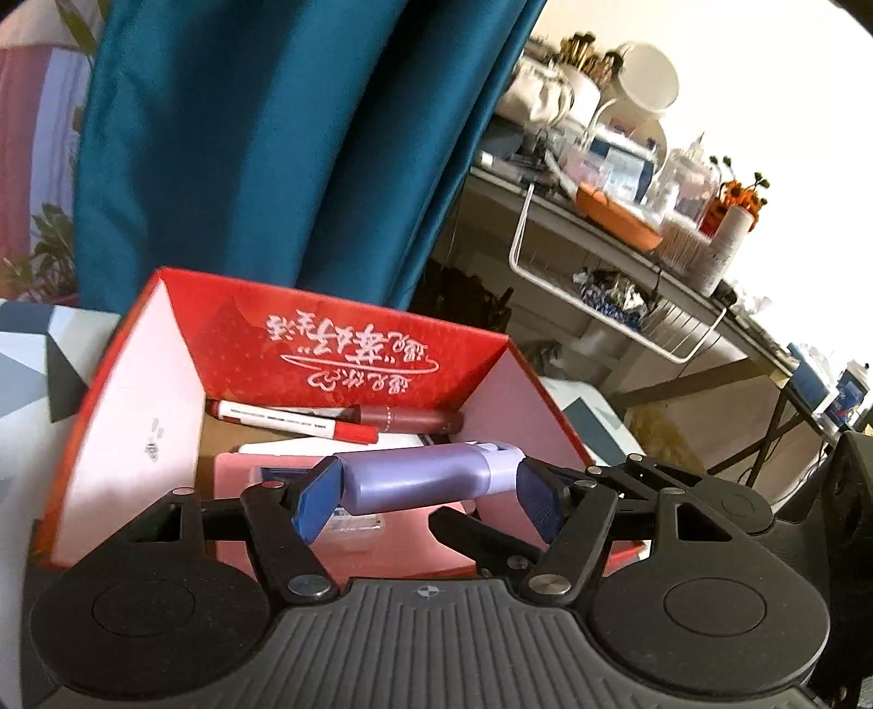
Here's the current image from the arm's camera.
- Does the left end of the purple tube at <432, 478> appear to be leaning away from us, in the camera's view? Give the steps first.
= Ends: left <338, 489>; right <525, 463>
Axis, right to left (right, down, forward): (-0.85, -0.04, -0.53)
Result: No.
